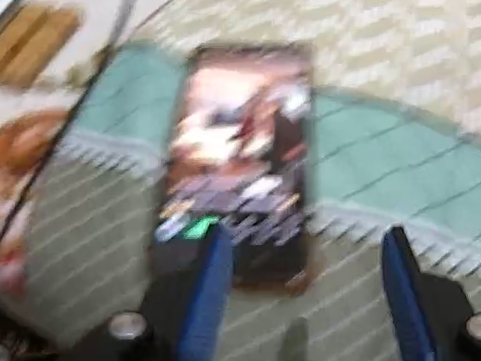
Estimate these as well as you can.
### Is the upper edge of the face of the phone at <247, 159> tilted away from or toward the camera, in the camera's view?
away from the camera

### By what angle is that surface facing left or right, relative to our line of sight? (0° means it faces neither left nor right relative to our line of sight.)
left by 1 degree

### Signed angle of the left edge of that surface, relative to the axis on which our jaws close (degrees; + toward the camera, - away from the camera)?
3

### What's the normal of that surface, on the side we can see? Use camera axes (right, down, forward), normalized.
(-0.03, -0.56, -0.83)

